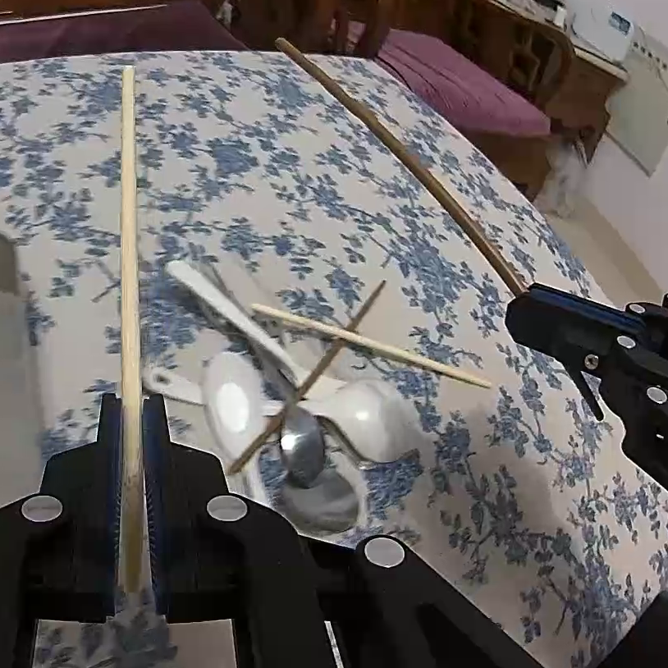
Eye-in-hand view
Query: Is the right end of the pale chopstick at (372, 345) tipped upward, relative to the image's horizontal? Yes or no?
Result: No
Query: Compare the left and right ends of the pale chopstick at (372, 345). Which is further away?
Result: Right
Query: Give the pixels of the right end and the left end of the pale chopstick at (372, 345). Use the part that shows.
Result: (492, 385) and (250, 304)
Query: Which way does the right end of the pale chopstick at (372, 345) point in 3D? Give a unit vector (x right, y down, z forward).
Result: (0.91, 0.30, 0.29)
